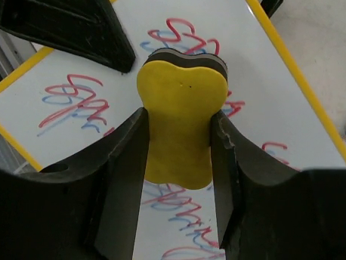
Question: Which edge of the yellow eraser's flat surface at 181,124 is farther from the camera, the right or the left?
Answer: left

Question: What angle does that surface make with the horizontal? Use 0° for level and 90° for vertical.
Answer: 35 deg

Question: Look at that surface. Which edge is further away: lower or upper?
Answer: lower

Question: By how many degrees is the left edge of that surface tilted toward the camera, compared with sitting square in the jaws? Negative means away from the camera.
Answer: -5

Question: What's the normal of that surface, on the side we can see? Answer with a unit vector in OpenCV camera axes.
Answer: x=-0.15, y=0.57, z=-0.81

